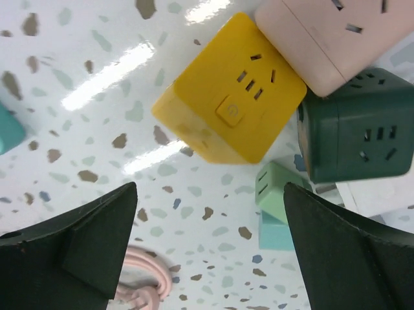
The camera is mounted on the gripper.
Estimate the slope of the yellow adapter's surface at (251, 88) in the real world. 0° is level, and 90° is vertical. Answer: 41°
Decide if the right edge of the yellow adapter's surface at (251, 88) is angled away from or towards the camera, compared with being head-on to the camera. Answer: Away
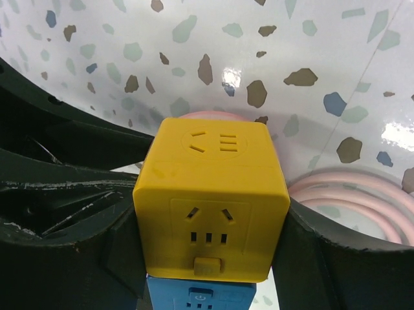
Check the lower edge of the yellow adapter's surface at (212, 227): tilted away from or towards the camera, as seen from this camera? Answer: Away
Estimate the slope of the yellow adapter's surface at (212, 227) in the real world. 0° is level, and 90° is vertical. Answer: 24°
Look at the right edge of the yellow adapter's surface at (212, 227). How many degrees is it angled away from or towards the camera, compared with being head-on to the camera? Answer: Towards by 2°
